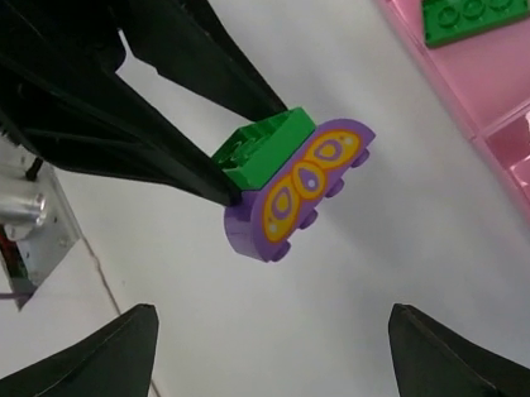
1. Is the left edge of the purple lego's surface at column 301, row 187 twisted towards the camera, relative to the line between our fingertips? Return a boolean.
True
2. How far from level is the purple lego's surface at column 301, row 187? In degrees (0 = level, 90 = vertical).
55 degrees
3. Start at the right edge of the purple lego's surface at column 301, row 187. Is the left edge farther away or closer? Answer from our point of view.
Closer
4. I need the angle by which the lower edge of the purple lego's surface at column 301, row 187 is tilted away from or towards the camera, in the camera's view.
0 degrees
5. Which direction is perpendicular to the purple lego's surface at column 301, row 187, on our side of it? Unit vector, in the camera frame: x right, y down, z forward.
(0.36, 0.01, -0.93)
